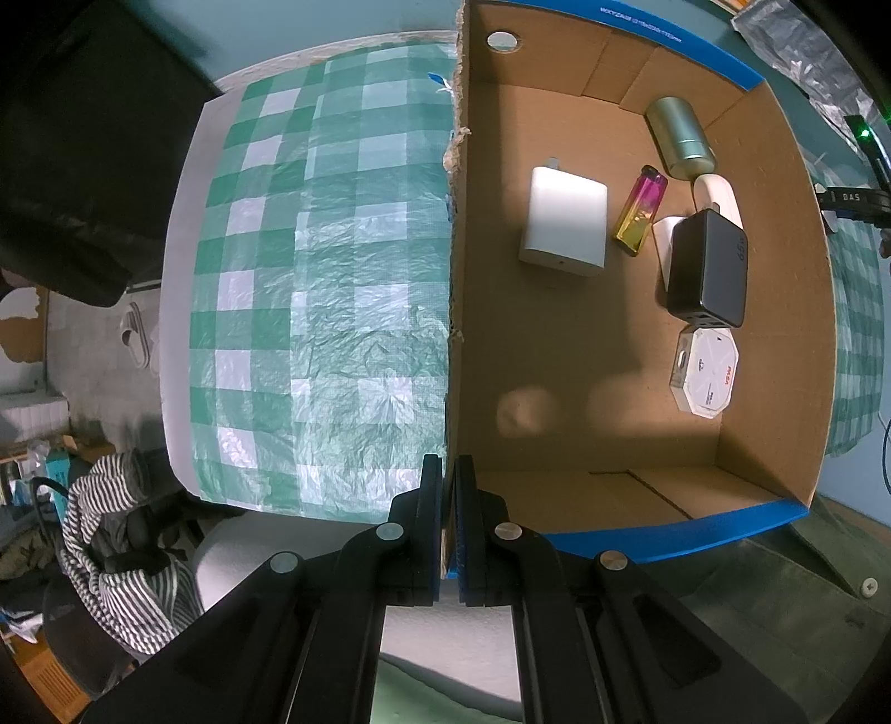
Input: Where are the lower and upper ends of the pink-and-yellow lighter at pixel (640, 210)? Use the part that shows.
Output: (623, 252) and (655, 168)
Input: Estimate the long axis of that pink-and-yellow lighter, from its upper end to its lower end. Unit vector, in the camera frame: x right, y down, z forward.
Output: x=-0.48, y=0.88, z=0.07
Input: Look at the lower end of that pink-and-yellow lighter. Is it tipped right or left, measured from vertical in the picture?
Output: Left
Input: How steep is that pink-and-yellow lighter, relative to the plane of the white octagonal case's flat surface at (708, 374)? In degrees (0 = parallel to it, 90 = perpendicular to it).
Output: 0 degrees
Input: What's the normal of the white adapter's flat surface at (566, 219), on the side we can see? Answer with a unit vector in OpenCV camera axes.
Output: x=-0.04, y=0.03, z=-1.00
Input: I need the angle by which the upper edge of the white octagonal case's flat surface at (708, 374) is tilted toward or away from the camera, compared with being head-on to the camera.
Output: 5 degrees toward
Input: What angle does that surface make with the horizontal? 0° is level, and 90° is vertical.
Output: 2 degrees
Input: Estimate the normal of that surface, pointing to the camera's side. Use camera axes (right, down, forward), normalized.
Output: x=-0.07, y=0.03, z=-1.00
